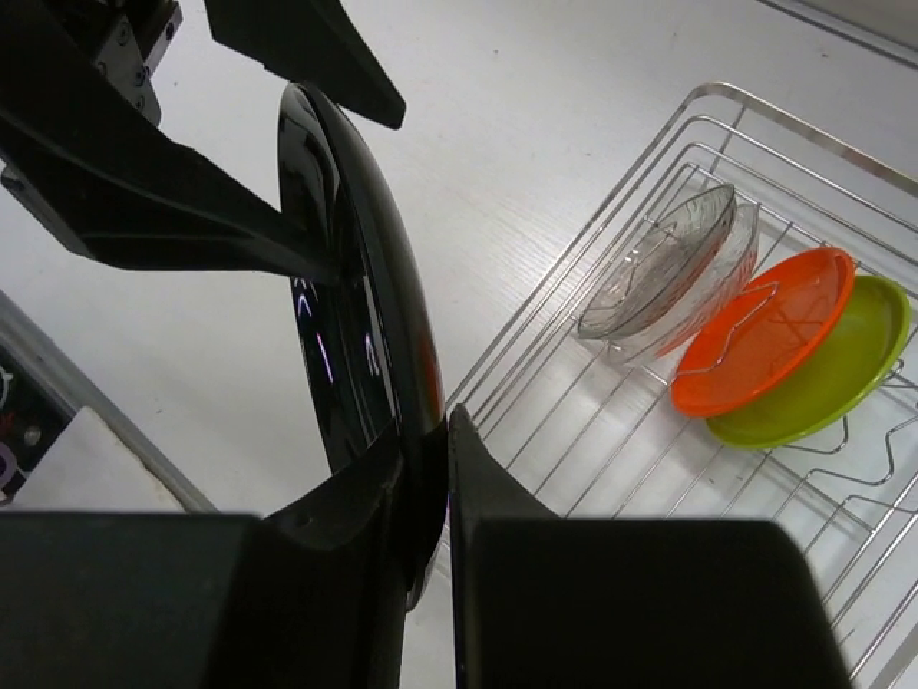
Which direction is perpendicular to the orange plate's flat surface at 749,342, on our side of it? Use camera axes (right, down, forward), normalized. [-0.77, -0.64, -0.10]
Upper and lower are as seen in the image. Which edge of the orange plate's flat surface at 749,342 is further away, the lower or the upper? The upper edge
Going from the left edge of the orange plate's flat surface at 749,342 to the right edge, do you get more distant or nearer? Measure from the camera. Nearer
